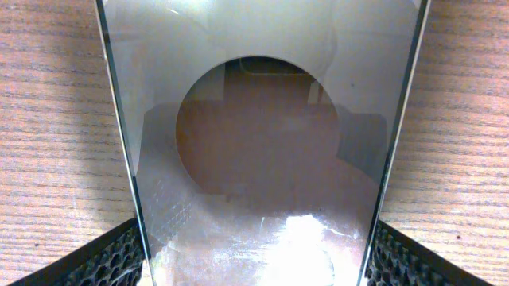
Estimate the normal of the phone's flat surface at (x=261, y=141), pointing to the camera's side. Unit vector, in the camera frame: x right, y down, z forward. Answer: [-0.01, 0.36, -0.93]
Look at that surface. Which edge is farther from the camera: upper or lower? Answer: The lower edge.
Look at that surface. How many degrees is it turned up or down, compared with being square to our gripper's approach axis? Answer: Up by 5°.
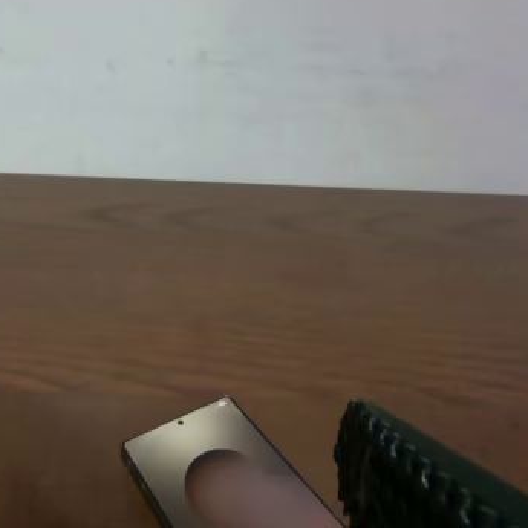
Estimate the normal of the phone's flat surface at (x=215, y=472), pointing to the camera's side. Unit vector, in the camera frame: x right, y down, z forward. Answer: [0.18, -0.83, -0.53]
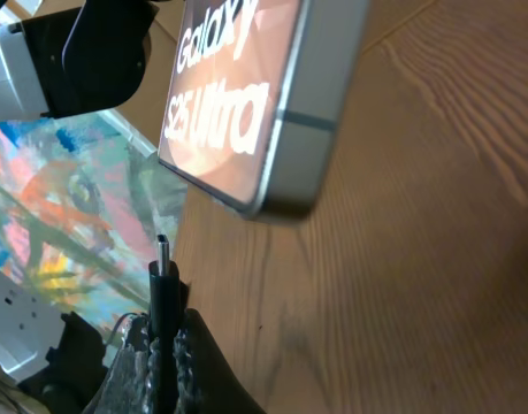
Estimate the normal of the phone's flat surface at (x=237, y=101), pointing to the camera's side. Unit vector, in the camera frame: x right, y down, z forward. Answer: [-0.87, -0.14, -0.46]
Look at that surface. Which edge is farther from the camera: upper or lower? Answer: The upper edge.
